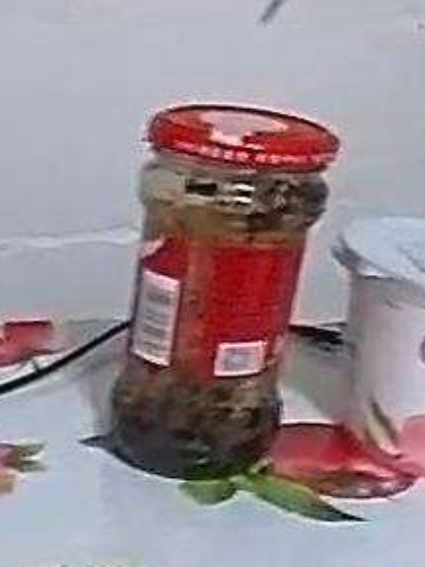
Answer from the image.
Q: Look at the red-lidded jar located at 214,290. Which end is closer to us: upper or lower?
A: upper
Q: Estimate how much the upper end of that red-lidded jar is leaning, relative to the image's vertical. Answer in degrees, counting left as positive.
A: -8
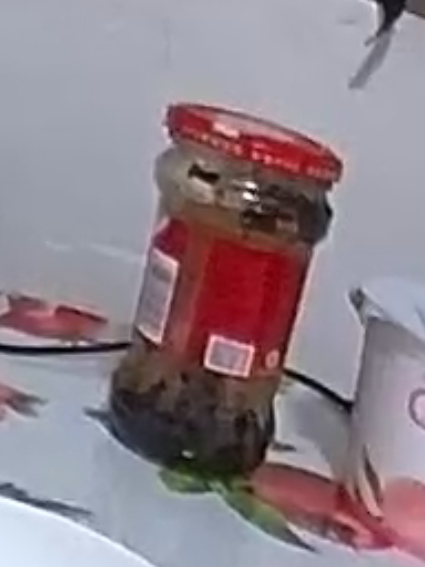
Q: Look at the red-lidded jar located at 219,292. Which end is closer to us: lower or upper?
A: upper
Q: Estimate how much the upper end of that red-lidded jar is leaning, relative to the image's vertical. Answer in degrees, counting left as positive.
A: -15
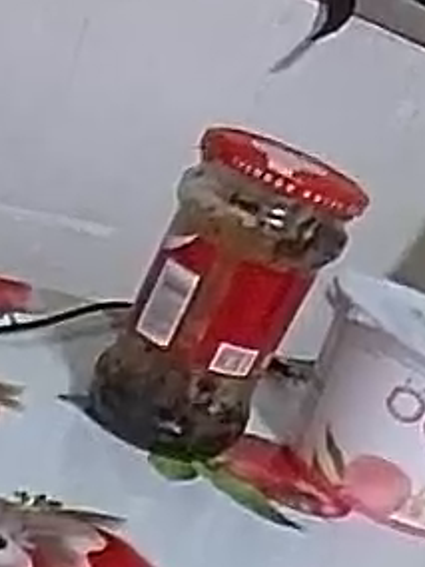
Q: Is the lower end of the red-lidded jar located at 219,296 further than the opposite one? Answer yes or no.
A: yes
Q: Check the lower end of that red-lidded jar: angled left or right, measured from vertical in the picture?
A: left
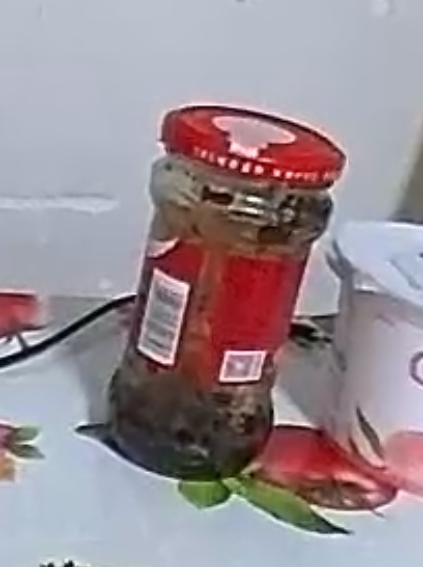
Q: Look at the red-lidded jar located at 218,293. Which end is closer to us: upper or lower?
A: upper
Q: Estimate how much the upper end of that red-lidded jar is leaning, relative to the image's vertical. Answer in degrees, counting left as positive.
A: -14
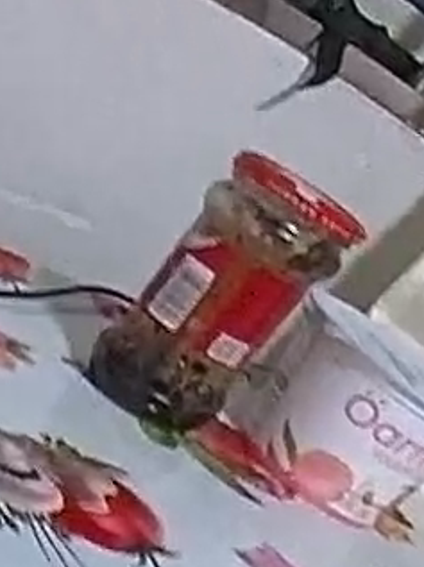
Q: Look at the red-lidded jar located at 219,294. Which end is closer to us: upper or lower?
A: upper
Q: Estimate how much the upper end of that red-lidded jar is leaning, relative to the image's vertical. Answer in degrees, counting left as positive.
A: -38
